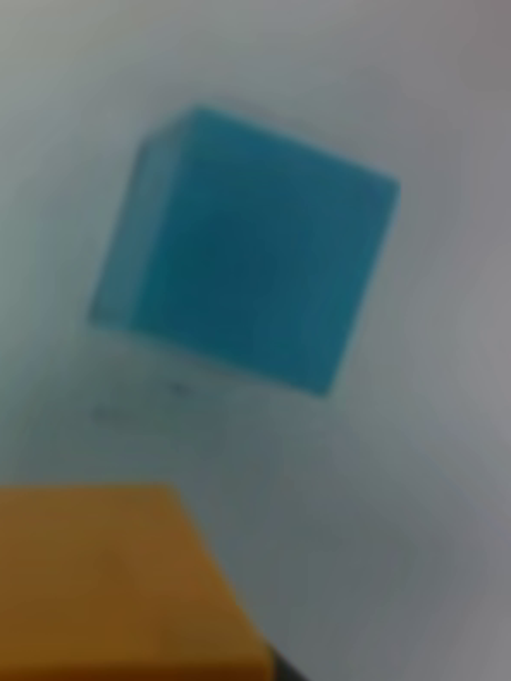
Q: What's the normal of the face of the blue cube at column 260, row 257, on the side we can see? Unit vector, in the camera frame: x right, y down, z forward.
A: x=0.36, y=0.07, z=-0.93
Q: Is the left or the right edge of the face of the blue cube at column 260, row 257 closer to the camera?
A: the left edge
